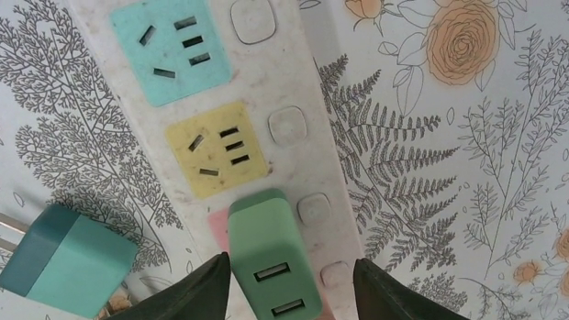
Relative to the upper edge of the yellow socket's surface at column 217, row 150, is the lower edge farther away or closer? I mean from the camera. farther away
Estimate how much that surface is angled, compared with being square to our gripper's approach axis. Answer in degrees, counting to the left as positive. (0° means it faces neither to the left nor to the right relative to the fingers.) -12
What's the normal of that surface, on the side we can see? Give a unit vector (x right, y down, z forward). x=0.16, y=0.29, z=-0.94
